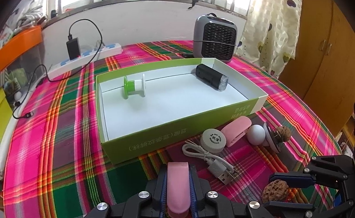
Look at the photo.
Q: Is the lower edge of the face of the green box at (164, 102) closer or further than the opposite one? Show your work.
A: Normal (right, down, forward): x=0.09, y=-0.76, z=-0.65
Result: closer
